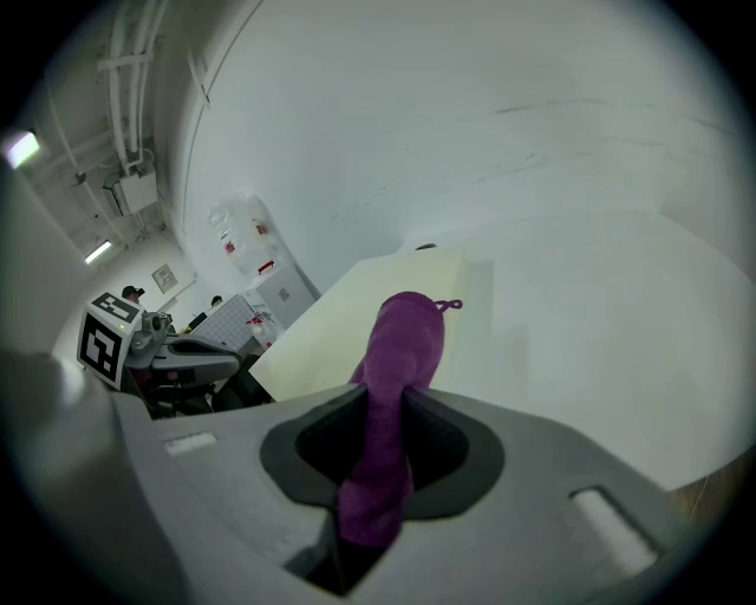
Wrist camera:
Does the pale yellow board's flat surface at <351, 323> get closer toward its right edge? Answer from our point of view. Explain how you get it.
Normal (right, down, forward): (-0.37, -0.76, -0.53)
Result: yes
